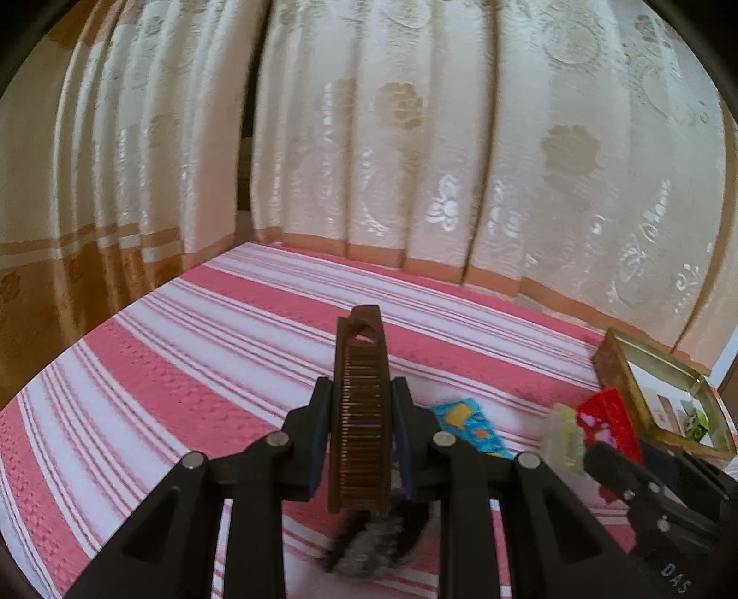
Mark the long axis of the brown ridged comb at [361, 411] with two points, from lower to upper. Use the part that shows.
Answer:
[359, 515] and [363, 305]
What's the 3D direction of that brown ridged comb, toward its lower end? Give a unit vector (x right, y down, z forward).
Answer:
(0.00, 0.74, -0.67)
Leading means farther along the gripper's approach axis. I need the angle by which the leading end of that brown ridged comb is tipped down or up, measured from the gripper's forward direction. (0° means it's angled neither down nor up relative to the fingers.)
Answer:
36 deg up
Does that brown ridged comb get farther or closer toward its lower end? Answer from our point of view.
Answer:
closer
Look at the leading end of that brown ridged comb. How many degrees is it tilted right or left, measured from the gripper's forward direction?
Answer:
1 deg right
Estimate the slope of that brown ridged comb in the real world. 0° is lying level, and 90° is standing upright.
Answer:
19 deg
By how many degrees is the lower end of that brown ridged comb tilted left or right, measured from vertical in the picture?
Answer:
1 deg left
